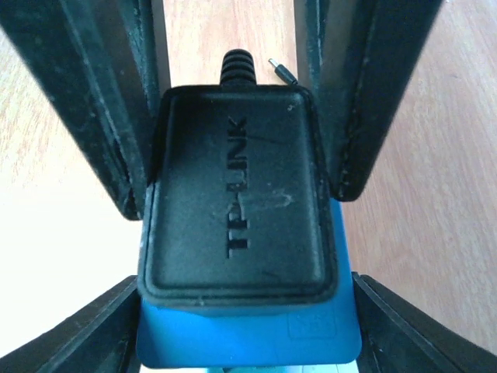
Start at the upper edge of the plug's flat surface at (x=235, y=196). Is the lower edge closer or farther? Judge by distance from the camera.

closer

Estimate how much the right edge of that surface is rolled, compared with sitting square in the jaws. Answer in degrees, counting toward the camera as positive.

1

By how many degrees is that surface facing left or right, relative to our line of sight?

left by 3 degrees

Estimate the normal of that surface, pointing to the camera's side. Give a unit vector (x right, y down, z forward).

(-0.01, -0.42, -0.91)

